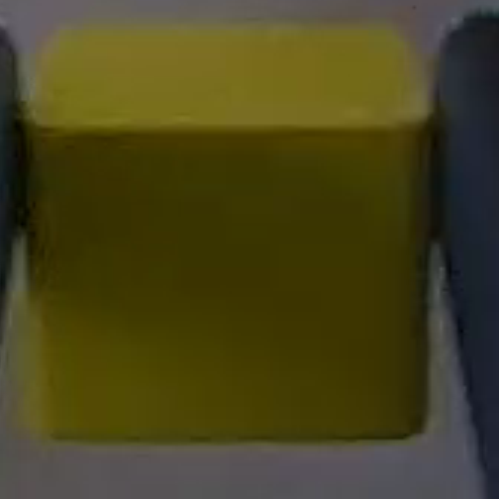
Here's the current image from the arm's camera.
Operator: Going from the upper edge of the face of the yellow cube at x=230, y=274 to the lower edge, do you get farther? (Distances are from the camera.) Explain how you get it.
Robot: Normal (right, down, forward): x=-0.02, y=0.45, z=-0.89
Result: yes
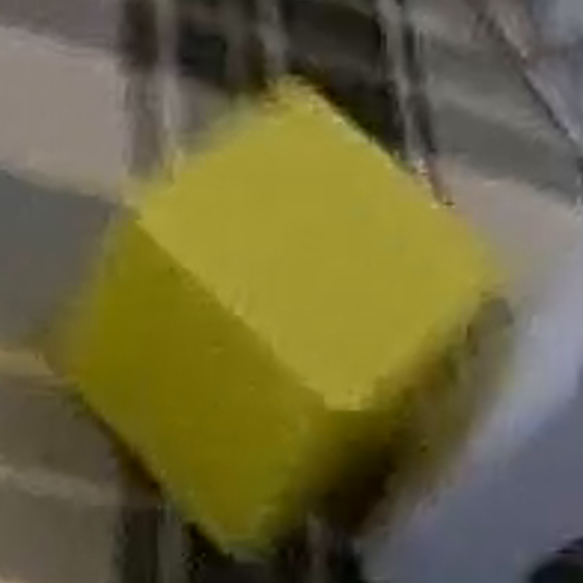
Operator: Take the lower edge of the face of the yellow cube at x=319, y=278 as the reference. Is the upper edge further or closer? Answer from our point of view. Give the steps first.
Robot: Normal (right, down, forward): x=0.38, y=-0.56, z=-0.74
Result: further
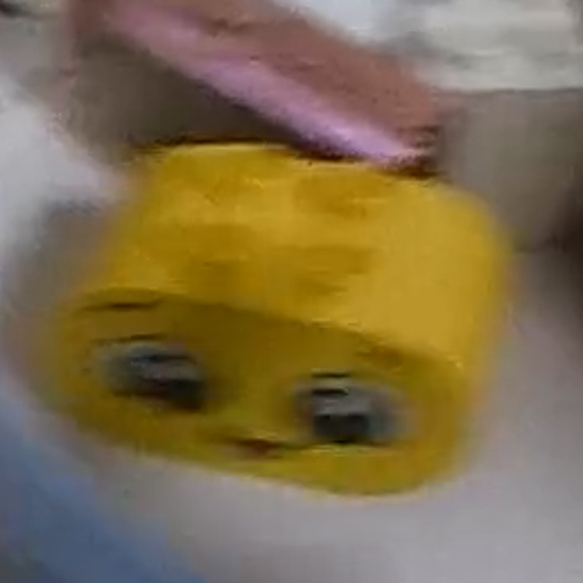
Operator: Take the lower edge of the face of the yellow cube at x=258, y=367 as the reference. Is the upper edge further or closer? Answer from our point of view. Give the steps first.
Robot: Normal (right, down, forward): x=-0.21, y=0.70, z=-0.68
Result: closer
